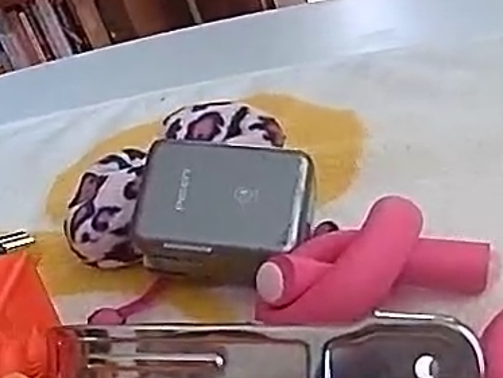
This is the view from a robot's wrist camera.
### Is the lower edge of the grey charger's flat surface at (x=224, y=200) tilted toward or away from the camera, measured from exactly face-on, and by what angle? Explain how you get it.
Normal (right, down, forward): x=-0.12, y=-0.49, z=-0.86
Result: toward by 29°

